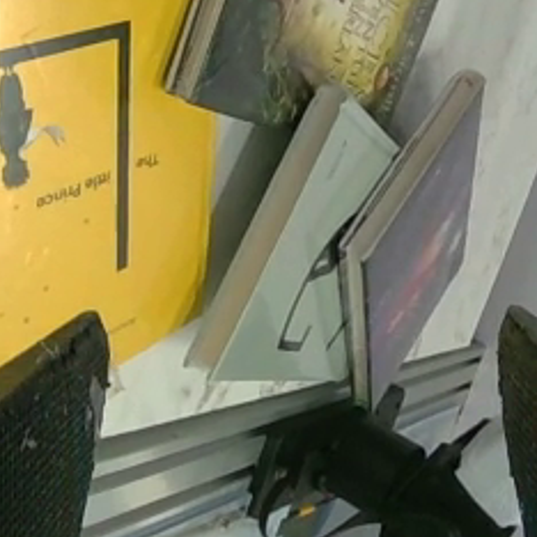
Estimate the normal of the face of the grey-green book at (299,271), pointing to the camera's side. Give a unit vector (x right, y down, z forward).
x=0.82, y=0.42, z=-0.39
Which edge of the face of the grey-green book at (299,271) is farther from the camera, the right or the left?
the right edge
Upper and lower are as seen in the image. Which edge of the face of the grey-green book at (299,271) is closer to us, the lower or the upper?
the upper edge
